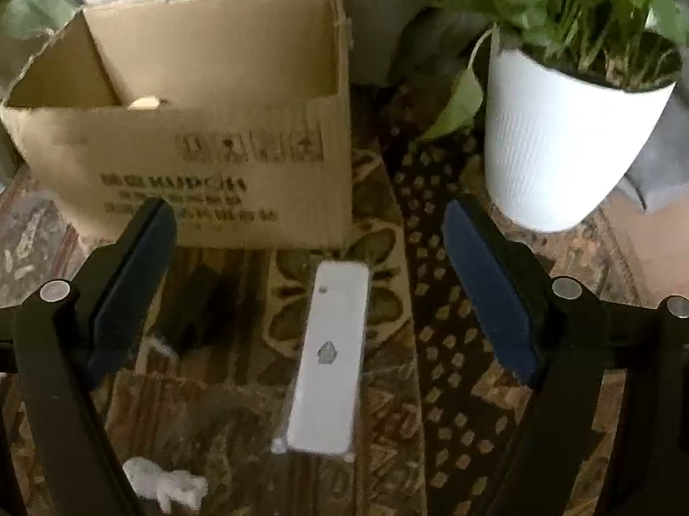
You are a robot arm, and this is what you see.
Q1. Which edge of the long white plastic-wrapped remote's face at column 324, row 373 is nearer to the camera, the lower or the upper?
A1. The lower edge

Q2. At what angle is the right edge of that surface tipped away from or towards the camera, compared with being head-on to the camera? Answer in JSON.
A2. {"direction": "towards", "degrees": 5}

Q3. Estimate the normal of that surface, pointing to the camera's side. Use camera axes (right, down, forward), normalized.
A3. x=-0.06, y=-0.51, z=-0.86

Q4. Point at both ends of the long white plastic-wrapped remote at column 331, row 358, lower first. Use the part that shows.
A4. column 315, row 453 and column 344, row 261

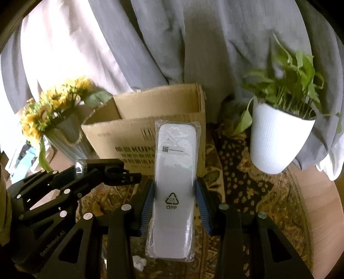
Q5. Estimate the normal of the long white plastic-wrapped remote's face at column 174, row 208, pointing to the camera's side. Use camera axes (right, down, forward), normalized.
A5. x=-0.10, y=-0.43, z=-0.90

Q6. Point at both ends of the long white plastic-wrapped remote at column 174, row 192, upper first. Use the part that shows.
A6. column 177, row 123 and column 171, row 259

